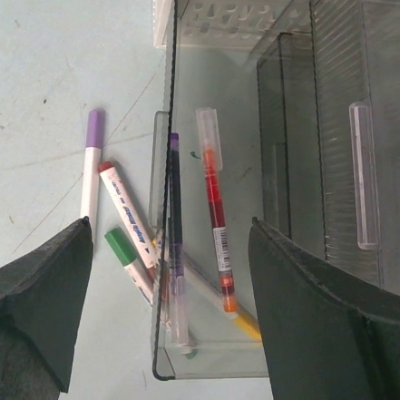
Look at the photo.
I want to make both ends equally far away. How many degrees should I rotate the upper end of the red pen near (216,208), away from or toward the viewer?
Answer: turn it toward the viewer by 1°
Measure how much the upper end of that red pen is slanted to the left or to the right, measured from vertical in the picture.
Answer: to the left by 7°
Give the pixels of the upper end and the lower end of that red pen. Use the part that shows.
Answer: (204,108) and (229,312)
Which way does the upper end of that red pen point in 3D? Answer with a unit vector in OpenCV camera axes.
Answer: [-0.12, -0.99, 0.04]
